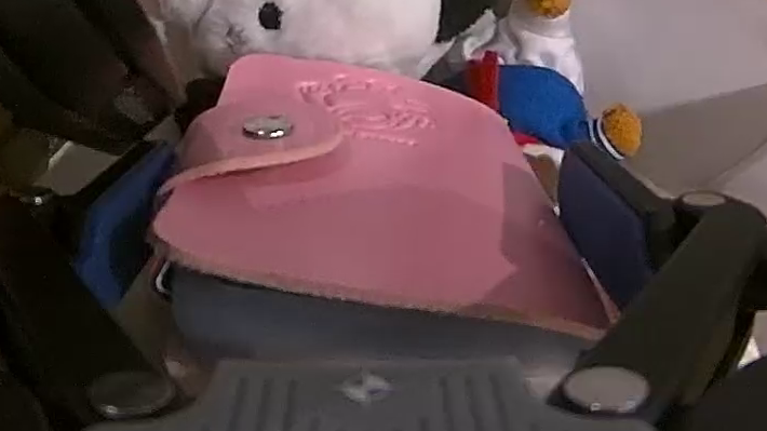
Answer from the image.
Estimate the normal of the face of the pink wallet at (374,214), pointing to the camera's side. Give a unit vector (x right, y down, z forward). x=0.15, y=-0.73, z=-0.66
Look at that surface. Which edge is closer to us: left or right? Left
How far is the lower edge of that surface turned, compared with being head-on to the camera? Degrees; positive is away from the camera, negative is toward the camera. -48
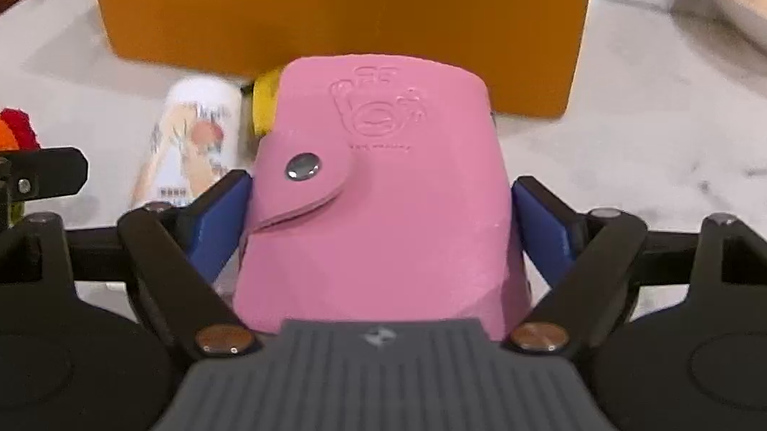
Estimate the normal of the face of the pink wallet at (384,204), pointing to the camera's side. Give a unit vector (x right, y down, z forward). x=0.03, y=-0.53, z=-0.85
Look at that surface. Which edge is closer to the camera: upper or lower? Lower
